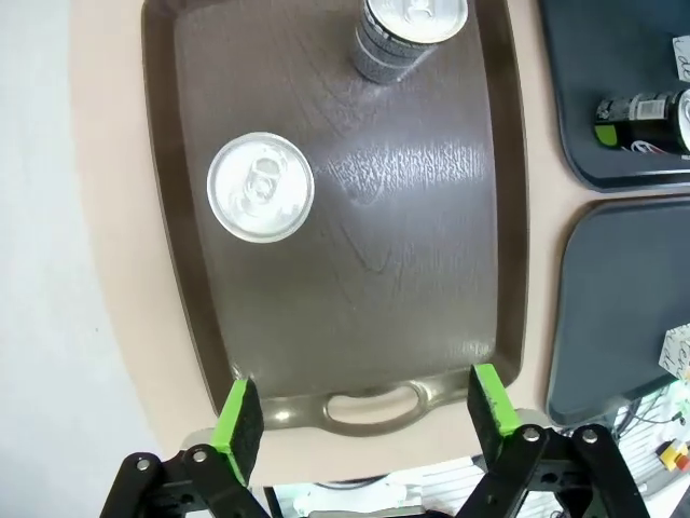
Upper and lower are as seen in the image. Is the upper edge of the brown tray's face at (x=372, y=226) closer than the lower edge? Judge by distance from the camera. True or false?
True
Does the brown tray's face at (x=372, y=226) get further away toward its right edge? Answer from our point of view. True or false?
True
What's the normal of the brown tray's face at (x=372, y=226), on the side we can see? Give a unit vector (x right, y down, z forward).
x=0.08, y=0.27, z=-0.96
